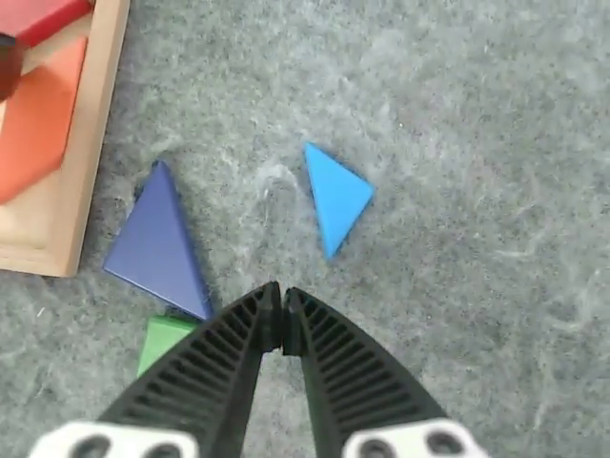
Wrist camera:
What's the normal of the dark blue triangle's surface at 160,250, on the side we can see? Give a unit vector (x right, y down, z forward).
x=0.03, y=-0.07, z=-1.00

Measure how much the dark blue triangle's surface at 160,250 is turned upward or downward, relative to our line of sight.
up by 1 deg

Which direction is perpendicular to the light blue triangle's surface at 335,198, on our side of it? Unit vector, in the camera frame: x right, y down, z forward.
x=0.05, y=-0.07, z=-1.00

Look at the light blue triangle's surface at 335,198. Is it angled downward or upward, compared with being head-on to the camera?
up

